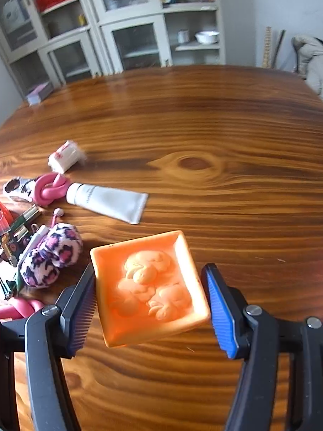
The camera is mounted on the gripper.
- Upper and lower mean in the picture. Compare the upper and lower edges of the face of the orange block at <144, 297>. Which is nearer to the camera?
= lower
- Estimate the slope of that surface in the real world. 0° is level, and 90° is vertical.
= 9°
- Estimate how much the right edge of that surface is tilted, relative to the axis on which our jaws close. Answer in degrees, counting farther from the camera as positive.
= -2
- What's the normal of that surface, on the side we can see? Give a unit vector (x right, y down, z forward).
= (0.01, -0.50, -0.86)
